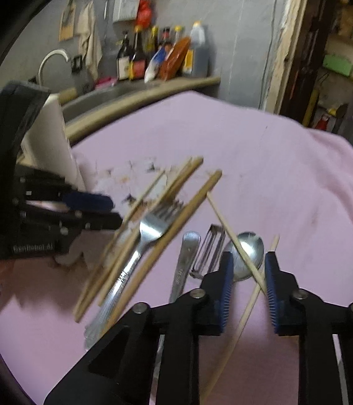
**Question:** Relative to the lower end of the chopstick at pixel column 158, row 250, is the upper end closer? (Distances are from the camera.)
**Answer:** No.

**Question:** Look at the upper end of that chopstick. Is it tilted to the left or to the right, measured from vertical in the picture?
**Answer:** Right.

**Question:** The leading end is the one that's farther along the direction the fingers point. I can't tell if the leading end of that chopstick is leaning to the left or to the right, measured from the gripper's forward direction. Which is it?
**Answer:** Right.

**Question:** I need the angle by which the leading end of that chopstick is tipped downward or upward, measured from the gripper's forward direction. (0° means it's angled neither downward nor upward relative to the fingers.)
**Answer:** 31 degrees up.

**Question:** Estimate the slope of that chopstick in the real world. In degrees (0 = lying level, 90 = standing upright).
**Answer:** 1 degree.

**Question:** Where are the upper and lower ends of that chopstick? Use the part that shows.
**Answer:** column 221, row 171 and column 104, row 333

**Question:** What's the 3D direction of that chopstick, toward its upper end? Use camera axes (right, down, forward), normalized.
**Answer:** [0.58, -0.64, 0.49]

